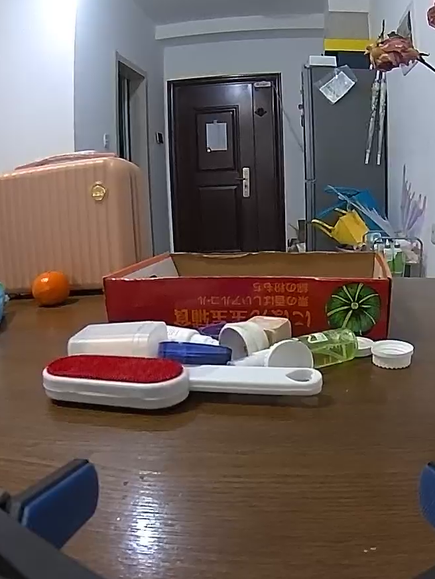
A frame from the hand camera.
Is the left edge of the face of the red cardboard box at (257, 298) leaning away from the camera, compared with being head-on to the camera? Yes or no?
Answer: Yes
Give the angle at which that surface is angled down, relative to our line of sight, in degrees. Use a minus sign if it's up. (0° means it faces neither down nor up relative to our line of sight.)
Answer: 13
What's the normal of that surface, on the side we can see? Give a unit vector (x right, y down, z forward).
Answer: [-0.24, 0.20, -0.95]
